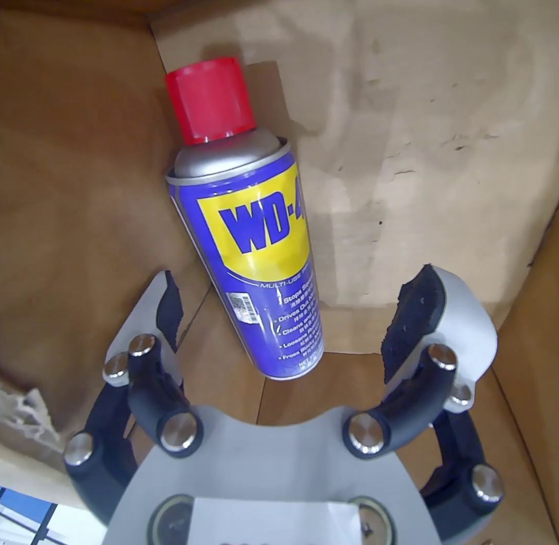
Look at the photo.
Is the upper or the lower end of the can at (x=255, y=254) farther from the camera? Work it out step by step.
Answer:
Ends: lower (x=294, y=378); upper (x=214, y=122)
Axis, upper to lower (right, down, forward): (0.21, 0.79, 0.58)
Result: lower
